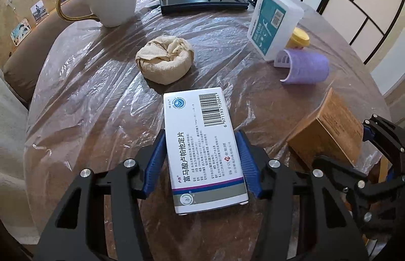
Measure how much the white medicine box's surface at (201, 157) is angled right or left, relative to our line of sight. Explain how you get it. Normal (right, down, forward): x=0.06, y=-0.31, z=-0.95
Result: Right by 3°.
